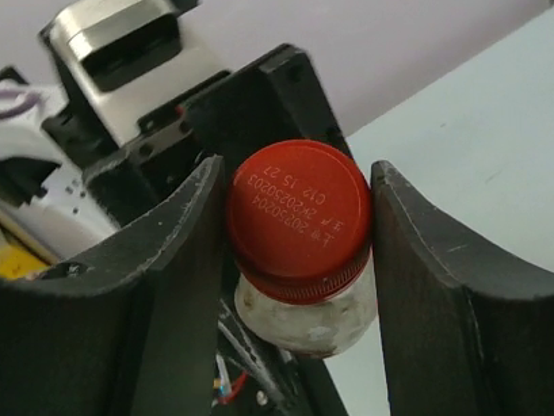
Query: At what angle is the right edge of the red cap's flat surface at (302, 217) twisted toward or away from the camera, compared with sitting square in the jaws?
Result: 5 deg toward
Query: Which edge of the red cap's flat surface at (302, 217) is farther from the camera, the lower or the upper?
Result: upper
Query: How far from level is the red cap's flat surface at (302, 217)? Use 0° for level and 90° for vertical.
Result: 28 deg
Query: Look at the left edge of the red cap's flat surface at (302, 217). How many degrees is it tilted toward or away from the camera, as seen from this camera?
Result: 6 deg away
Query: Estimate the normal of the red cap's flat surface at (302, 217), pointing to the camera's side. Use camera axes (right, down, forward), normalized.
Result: [-0.15, -0.37, -0.92]
